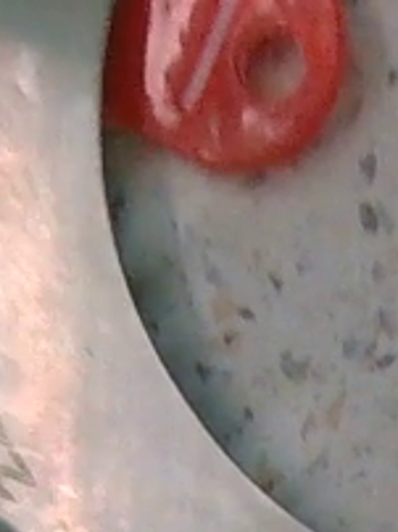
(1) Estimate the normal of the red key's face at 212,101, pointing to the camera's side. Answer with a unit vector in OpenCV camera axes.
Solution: x=-0.28, y=-0.20, z=-0.94
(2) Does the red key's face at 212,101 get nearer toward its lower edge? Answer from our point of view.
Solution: yes
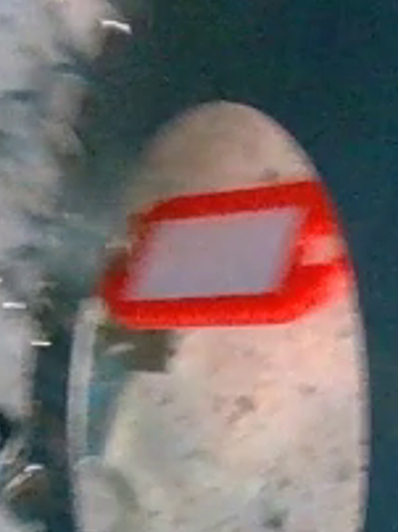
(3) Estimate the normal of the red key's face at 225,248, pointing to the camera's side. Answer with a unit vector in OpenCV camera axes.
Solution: x=-0.71, y=-0.47, z=-0.52
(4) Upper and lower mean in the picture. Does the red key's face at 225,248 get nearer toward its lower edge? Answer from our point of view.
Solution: yes
